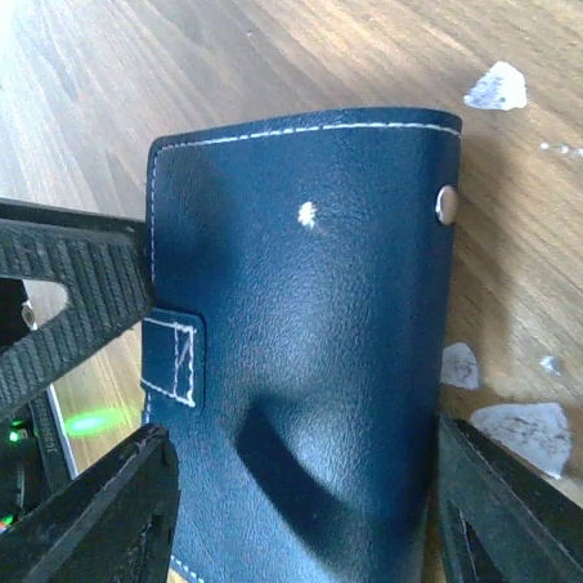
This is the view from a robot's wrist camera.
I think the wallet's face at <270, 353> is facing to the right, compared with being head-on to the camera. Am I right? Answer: Nope
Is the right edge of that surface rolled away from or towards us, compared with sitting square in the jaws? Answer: Towards
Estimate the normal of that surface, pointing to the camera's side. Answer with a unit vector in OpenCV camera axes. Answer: x=-0.65, y=0.04, z=-0.76
